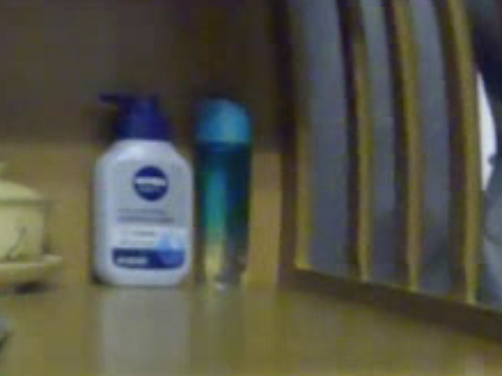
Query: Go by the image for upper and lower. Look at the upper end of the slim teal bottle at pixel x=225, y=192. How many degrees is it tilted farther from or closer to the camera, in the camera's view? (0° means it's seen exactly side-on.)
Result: Closer by 3°.
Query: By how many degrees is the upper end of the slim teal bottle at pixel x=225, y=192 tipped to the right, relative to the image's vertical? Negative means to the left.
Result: 0
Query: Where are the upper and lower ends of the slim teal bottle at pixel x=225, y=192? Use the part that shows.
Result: x=222, y=97 and x=223, y=287
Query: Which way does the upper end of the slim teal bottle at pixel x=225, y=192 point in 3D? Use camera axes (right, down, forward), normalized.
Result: (0.03, -1.00, -0.05)
